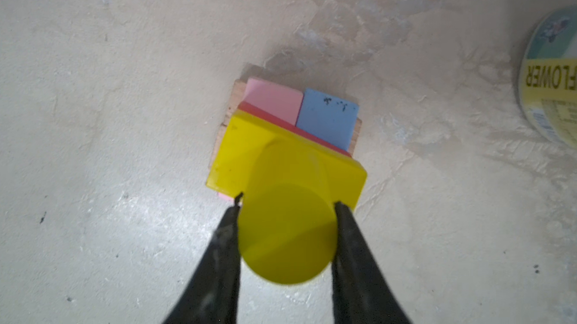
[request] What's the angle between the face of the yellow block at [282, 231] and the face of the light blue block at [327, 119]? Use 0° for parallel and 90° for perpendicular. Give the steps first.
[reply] Normal (right, down, forward): [0.00, 0.31, -0.95]
Other normal: [0.02, 0.29, -0.96]
Result: 2 deg
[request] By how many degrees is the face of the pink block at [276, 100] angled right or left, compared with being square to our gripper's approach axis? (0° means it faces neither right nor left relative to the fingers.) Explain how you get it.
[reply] Normal (right, down, forward): [0.05, 0.25, -0.97]
Fingers: [-0.02, -0.70, 0.71]
Result: 2 deg right
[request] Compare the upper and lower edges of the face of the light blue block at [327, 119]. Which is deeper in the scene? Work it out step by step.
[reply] Normal (right, down, forward): [0.02, 0.29, -0.96]
Result: Lower
